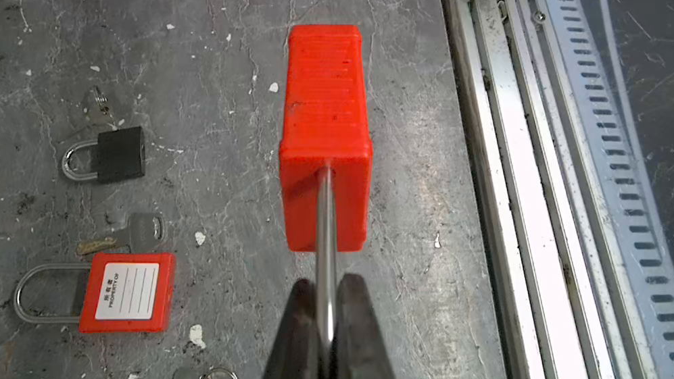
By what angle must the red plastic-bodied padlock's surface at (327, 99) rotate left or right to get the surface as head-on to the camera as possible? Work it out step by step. Normal (right, down, forward): [0.00, -0.61, -0.80]
Result: Turn it 1° right.
